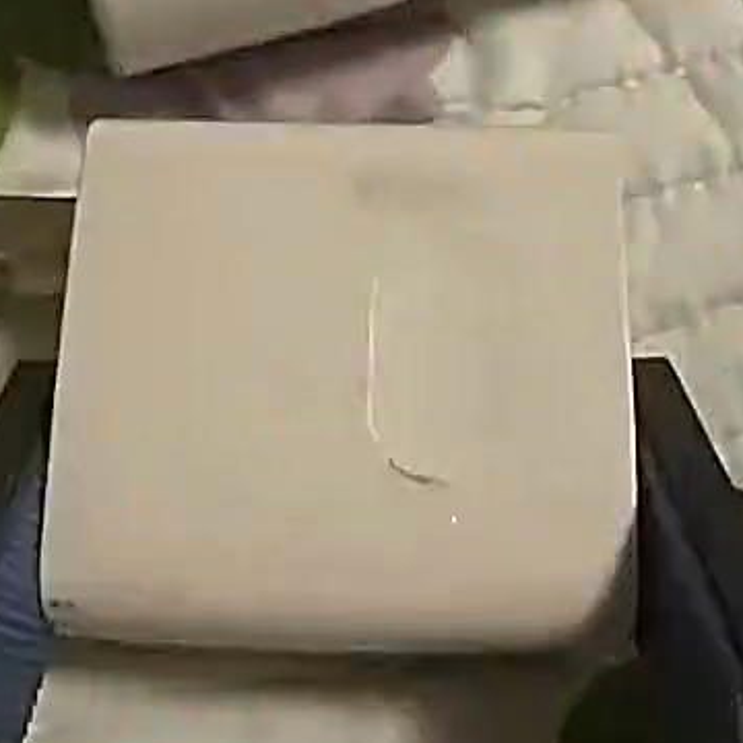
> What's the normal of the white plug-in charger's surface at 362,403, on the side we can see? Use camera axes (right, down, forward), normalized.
x=0.03, y=-0.30, z=-0.95
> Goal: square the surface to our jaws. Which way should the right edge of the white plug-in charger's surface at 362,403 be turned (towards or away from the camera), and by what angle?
0°
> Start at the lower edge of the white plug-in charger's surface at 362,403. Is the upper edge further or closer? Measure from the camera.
Further
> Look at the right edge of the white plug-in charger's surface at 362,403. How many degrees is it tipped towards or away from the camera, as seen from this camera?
Away by 1°
